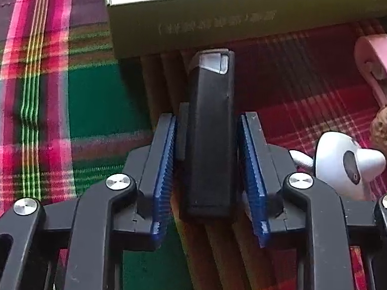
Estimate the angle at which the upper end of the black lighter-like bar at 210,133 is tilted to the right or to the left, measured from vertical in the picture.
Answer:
0°.
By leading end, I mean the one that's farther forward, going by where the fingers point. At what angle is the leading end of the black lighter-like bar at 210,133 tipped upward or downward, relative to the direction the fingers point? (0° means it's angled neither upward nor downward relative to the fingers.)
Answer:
38° upward.
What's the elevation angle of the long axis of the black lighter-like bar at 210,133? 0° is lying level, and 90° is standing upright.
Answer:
3°.
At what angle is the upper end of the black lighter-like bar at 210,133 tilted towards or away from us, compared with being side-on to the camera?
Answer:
21° away from us.
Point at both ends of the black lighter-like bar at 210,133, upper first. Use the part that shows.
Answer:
210,48 and 210,218
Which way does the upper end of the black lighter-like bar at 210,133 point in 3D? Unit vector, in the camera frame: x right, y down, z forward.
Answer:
[0.02, -0.95, 0.30]
